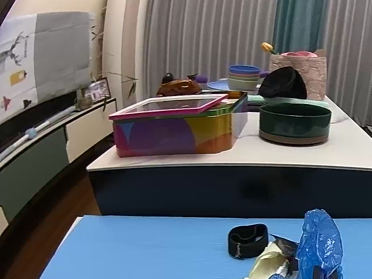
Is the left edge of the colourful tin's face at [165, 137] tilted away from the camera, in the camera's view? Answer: Yep.
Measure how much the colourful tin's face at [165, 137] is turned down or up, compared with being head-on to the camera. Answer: Down by 22 degrees.
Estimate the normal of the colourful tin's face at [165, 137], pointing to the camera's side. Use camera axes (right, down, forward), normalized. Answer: [-0.35, 0.35, -0.87]
